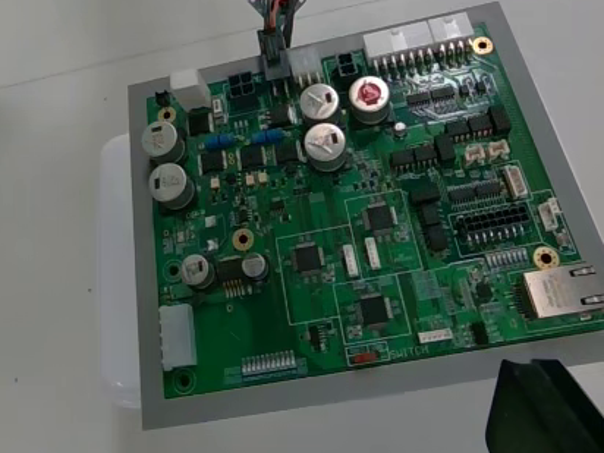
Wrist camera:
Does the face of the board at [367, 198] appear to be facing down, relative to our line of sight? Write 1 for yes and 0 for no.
0
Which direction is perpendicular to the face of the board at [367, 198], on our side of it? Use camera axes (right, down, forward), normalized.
[-0.13, -0.23, -0.97]
